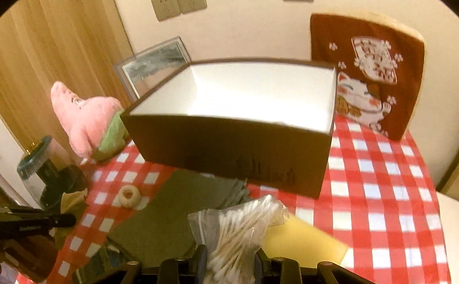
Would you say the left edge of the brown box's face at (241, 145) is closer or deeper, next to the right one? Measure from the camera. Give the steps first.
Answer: Normal (right, down, forward): x=-0.40, y=0.64, z=-0.66
Result: deeper
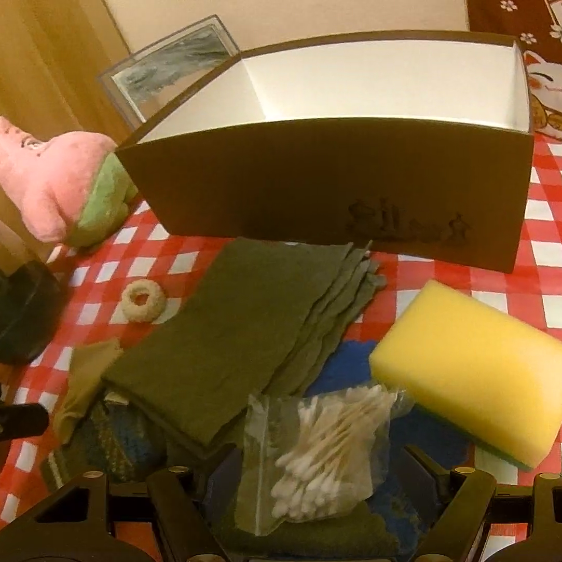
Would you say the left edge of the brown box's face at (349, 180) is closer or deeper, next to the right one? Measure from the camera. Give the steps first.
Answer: Normal (right, down, forward): x=-0.40, y=0.77, z=-0.50
Result: deeper
